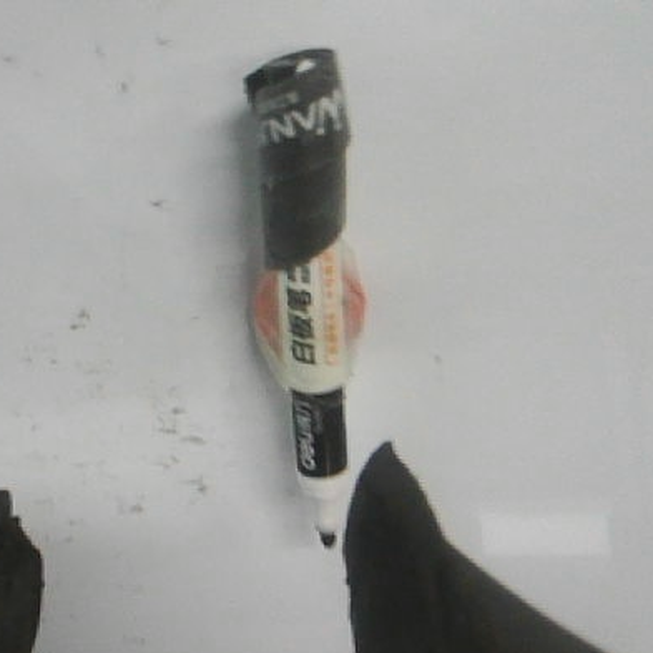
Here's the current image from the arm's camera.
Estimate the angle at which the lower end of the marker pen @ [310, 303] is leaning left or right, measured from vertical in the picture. Right by 4 degrees.
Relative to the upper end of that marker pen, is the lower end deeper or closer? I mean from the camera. Deeper.
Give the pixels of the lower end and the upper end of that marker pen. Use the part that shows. [326, 545] and [294, 51]
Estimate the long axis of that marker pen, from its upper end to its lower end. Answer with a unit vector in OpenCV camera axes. x=0.05, y=0.88, z=0.47
